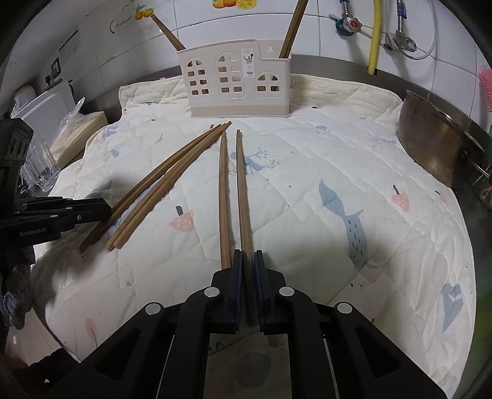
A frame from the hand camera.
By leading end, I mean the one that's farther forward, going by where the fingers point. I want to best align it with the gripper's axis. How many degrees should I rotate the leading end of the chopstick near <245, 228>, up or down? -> turn it 34 deg down
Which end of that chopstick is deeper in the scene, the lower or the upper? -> upper
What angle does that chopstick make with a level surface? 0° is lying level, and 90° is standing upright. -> 1 deg
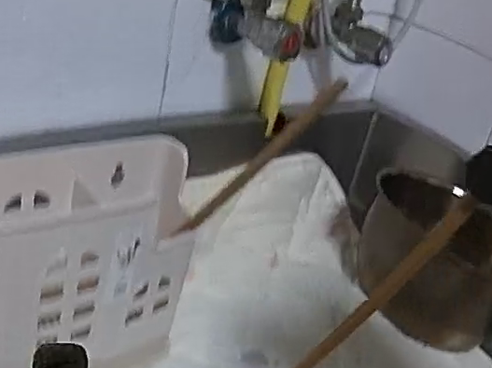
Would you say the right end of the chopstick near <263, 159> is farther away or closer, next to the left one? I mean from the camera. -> closer
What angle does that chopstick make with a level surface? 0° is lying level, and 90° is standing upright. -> 61 deg
